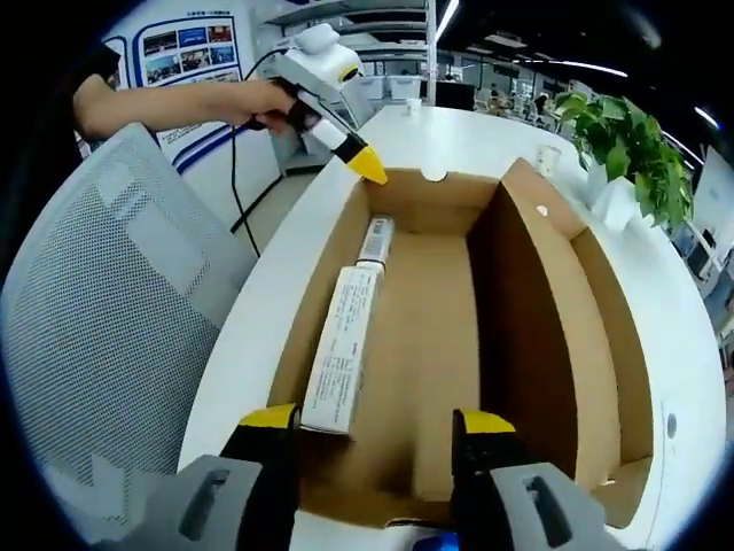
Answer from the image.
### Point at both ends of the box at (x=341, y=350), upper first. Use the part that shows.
(x=357, y=267) and (x=327, y=433)

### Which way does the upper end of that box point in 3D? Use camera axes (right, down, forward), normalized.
[0.12, -0.75, 0.65]

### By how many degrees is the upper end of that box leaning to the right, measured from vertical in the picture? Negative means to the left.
10

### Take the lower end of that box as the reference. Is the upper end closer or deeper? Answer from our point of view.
deeper

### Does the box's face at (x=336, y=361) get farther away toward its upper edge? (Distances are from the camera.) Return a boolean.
true

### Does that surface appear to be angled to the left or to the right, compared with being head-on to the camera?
left

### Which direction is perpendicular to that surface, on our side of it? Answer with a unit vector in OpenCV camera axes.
[-0.08, -0.67, -0.74]

